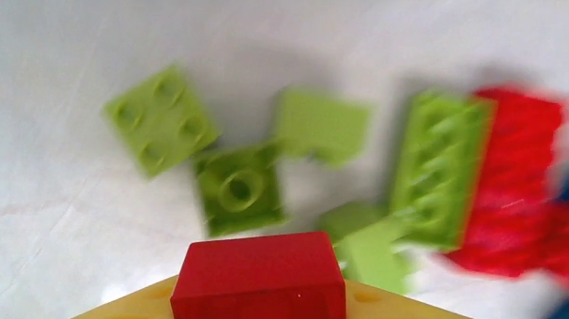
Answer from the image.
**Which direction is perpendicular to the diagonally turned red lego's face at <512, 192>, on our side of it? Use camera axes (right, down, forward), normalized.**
(0.11, 0.10, -0.99)

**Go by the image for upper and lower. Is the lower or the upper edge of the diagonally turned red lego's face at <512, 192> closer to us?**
Upper.

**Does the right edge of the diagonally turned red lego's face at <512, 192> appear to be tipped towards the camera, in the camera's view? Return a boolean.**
False

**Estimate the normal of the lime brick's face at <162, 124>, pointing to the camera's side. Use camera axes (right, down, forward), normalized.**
(0.17, 0.11, -0.98)

